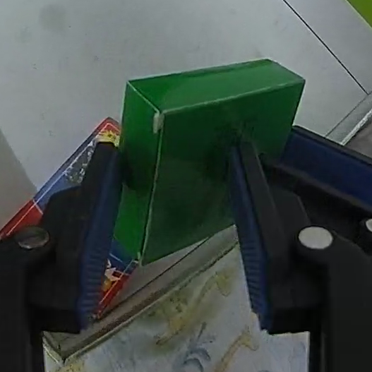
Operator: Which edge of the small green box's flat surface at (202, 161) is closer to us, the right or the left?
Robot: left
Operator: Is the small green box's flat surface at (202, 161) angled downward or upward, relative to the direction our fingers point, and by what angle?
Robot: 7° down
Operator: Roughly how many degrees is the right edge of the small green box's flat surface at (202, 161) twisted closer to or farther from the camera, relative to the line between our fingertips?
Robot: 35° farther
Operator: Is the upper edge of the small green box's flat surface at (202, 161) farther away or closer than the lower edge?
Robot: closer
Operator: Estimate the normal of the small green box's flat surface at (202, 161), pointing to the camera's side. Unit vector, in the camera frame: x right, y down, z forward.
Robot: x=0.59, y=0.53, z=-0.61
